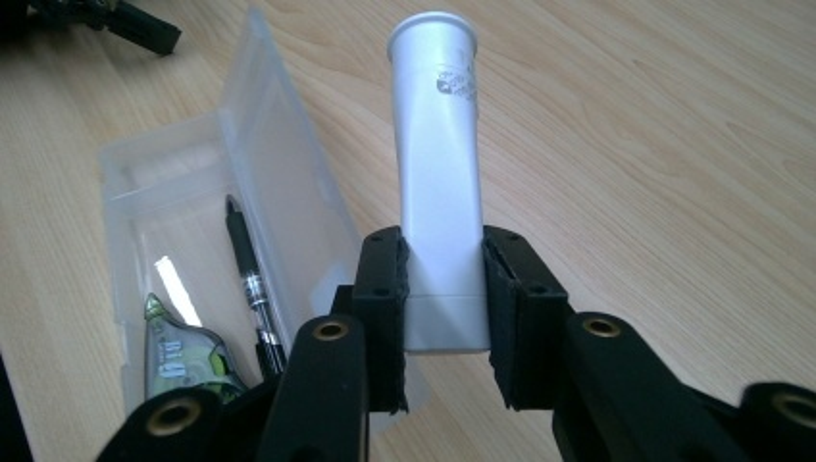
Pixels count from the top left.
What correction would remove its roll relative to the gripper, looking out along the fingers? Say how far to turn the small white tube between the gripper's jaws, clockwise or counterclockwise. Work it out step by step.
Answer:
Ends: upper 431,13; lower 450,350
Axis, lower to upper (right, down, forward): [-0.03, -0.96, 0.27]
Fingers: [-0.01, -0.31, 0.95]
Result: Turn it clockwise by 2°.
